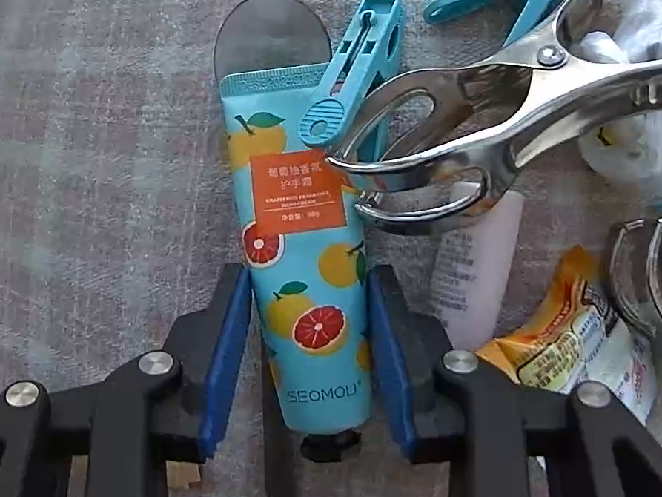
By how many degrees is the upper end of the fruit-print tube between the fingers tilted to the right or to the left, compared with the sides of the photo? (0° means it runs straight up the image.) 14 degrees left.
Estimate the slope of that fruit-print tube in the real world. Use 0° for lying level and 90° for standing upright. 0 degrees.
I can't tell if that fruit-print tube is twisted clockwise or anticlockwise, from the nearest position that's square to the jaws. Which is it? Anticlockwise.
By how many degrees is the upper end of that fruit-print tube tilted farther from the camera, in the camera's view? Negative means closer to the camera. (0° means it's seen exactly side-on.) 0
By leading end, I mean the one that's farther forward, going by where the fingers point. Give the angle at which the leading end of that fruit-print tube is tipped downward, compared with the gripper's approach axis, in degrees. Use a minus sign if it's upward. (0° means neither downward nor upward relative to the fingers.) -64
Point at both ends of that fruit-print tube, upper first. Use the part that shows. (251,69) and (343,431)
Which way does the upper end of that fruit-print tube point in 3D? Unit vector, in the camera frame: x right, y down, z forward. (-0.25, -0.97, -0.01)
